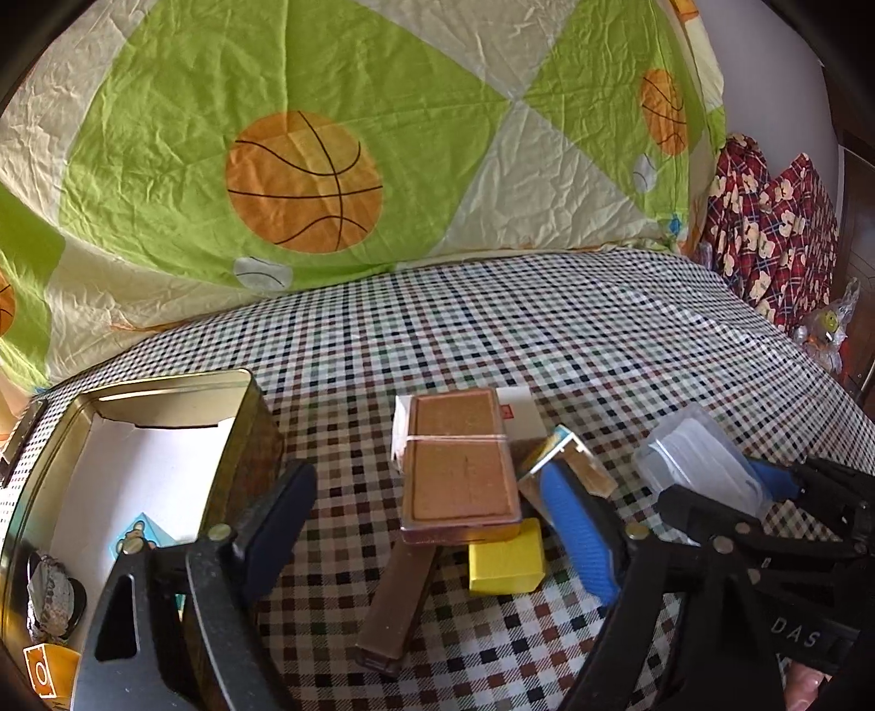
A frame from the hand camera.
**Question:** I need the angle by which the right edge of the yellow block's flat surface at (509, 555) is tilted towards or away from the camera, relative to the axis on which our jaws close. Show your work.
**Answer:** Normal (right, down, forward): (-0.08, -0.71, -0.70)
Line between the fingertips: (1.00, 0.01, 0.04)
Result: Towards the camera by 7°

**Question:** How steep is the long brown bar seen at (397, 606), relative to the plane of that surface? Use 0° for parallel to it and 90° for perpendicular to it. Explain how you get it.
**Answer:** Ends: upper (419, 540); lower (373, 670)
Axis, lower to upper (right, down, forward): (0.24, -0.59, 0.77)
Other normal: (-0.08, -0.71, -0.70)
Result: 8°

